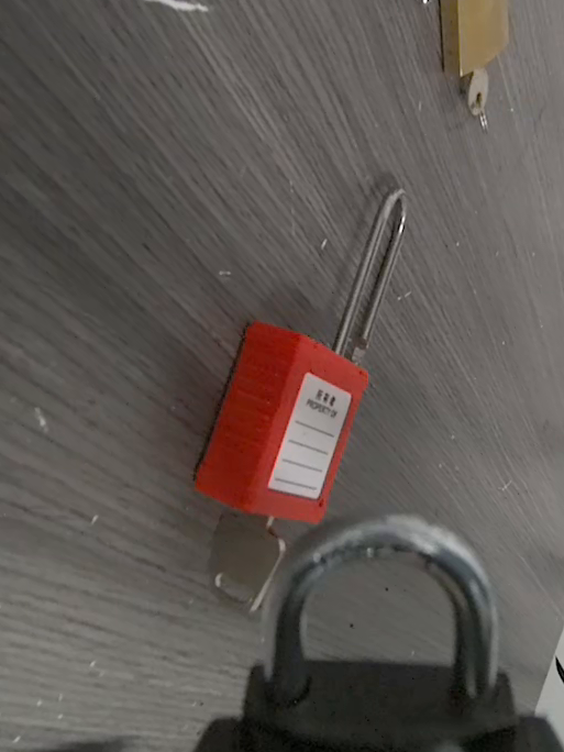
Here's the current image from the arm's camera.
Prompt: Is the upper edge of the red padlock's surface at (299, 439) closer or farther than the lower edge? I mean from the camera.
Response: closer

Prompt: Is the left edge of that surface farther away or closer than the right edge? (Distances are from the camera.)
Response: closer

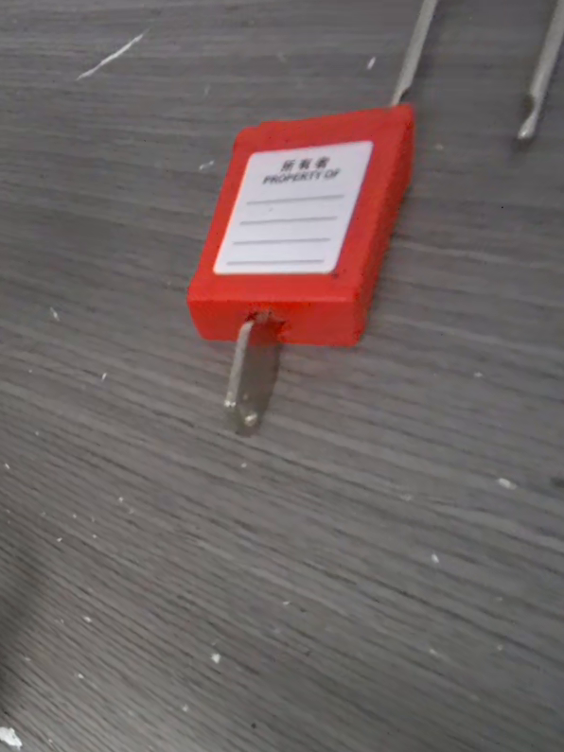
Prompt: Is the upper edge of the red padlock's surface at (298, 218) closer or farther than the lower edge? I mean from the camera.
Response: farther

